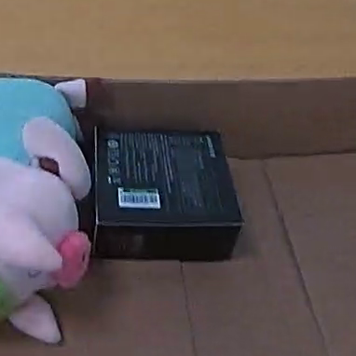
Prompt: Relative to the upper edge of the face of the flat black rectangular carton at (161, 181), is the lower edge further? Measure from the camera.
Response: no

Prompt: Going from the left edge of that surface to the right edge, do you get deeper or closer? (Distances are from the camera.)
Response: deeper

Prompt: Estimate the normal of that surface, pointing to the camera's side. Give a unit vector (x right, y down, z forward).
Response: (0.16, -0.68, -0.72)

